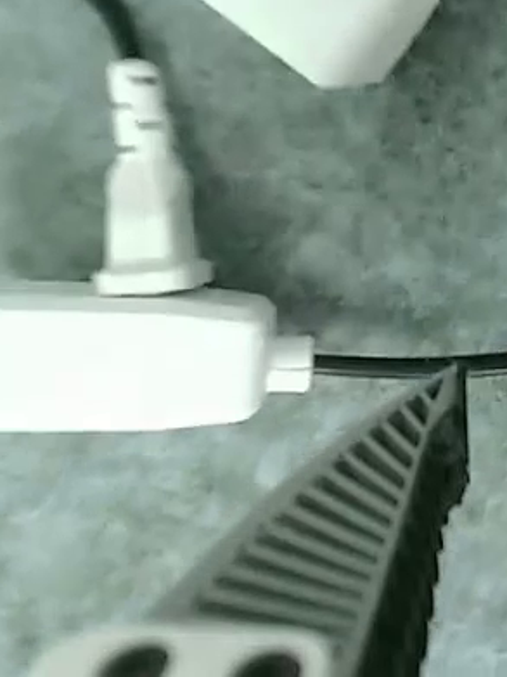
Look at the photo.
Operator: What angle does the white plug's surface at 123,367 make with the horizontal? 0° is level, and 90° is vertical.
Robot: 12°
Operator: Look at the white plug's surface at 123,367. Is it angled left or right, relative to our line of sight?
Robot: Left
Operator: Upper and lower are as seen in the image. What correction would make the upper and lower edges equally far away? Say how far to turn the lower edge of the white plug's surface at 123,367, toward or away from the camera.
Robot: Turn it toward the camera by 21°
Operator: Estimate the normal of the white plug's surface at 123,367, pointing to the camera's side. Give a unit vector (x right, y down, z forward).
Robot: (-0.15, 0.31, -0.94)
